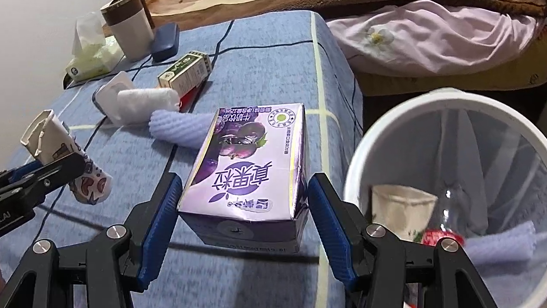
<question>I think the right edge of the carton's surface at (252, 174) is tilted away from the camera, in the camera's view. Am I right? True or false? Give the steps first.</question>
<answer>Normal (right, down, forward): [-0.13, -0.63, -0.76]
Result: false</answer>
